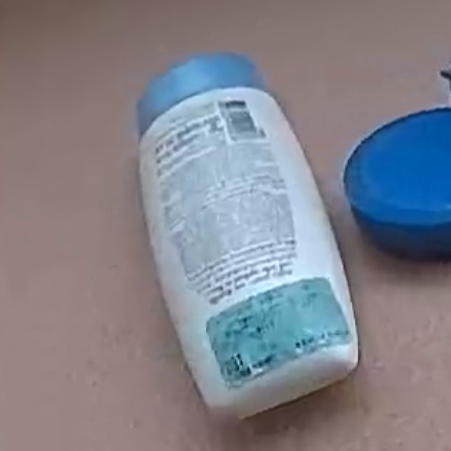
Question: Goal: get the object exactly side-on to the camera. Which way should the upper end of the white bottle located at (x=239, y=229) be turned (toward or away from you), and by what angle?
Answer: Turn it toward me by 49 degrees

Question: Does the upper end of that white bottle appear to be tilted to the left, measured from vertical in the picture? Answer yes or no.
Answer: Yes

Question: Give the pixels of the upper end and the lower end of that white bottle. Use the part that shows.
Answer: (x=198, y=55) and (x=283, y=405)

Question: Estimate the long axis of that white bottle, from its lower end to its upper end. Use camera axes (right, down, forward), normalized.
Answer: (-0.16, -0.66, 0.73)

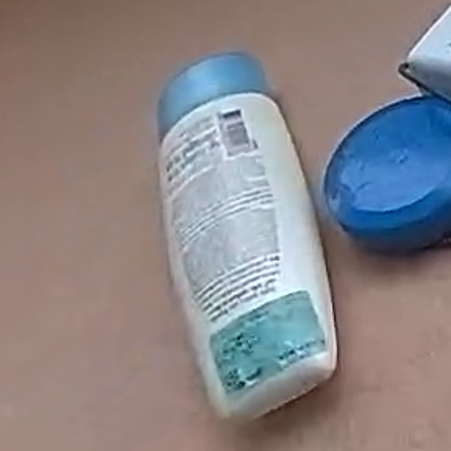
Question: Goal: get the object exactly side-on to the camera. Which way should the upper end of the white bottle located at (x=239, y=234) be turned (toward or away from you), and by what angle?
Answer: Turn it toward me by 44 degrees

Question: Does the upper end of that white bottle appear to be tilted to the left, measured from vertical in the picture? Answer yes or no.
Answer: Yes

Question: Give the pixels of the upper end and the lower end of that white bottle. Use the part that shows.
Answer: (x=204, y=57) and (x=278, y=411)

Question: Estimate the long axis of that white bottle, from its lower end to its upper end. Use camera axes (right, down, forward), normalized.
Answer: (-0.15, -0.72, 0.68)

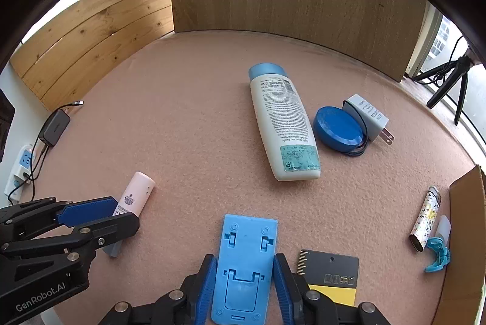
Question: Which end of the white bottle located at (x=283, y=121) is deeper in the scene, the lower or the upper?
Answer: Upper

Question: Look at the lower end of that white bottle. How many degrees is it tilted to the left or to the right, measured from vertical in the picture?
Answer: Right by 16 degrees

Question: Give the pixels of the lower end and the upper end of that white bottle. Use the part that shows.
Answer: (x=298, y=183) and (x=264, y=62)

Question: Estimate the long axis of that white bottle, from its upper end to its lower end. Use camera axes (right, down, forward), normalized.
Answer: (0.10, 0.88, -0.46)

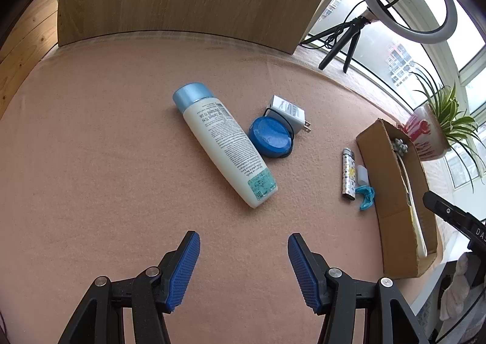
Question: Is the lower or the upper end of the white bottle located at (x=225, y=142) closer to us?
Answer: Lower

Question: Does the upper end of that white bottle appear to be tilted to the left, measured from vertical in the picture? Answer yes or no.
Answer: Yes

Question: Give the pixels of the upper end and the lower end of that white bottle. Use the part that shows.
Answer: (x=184, y=85) and (x=265, y=200)

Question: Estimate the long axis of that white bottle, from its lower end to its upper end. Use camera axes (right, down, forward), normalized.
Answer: (-0.57, -0.82, 0.10)

